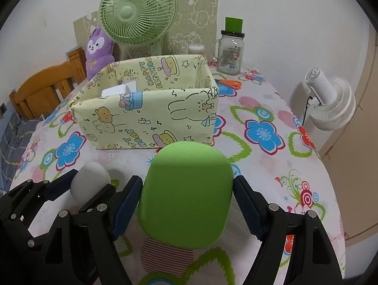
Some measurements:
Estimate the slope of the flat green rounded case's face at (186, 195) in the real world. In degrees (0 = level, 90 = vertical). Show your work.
Normal (right, down, forward): (-0.01, -0.51, -0.86)
Up: (-0.01, -0.66, -0.75)
Result: 10 degrees
